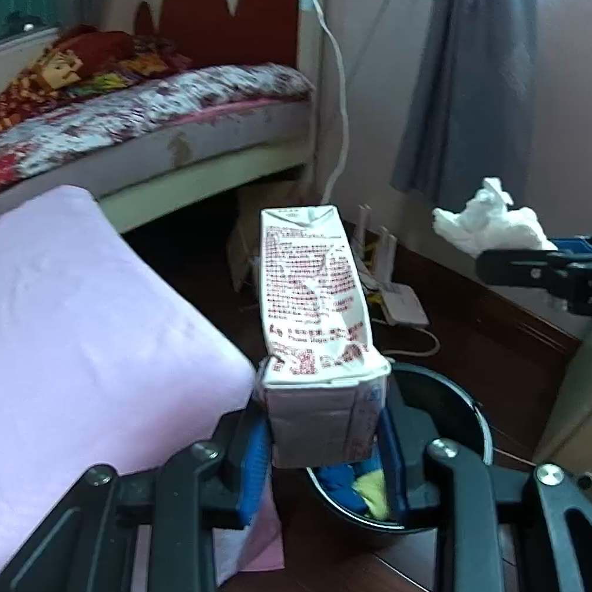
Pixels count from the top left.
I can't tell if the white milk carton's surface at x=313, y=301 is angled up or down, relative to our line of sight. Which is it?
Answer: up
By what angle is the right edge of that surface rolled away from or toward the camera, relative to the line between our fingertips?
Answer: away from the camera by 2°
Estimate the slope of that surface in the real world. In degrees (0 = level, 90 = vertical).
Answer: 3°
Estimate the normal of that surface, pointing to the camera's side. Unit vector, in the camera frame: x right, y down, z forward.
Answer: (-0.01, -0.77, -0.63)
